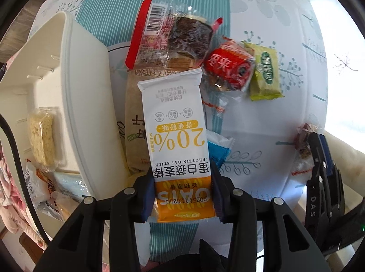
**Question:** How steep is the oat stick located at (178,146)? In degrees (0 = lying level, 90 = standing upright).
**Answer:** 16°

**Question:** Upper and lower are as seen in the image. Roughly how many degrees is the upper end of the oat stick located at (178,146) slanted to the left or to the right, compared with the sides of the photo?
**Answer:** 7° to the left

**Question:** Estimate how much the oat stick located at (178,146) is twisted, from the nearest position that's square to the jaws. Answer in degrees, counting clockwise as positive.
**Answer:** -8

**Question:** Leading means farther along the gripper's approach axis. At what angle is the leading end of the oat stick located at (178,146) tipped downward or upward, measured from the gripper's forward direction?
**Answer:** 71° upward

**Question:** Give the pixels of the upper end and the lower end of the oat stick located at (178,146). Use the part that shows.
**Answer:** (169,71) and (188,221)

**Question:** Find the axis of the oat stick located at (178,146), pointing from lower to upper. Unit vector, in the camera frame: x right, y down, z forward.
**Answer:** (-0.12, -0.99, 0.01)

